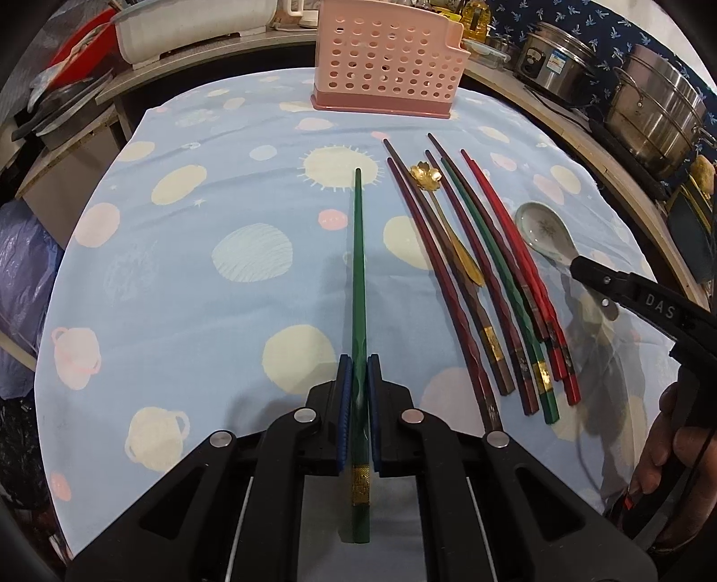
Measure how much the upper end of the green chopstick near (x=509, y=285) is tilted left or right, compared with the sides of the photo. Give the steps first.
Ends: upper (x=441, y=157); lower (x=553, y=423)
Result: 23° left.
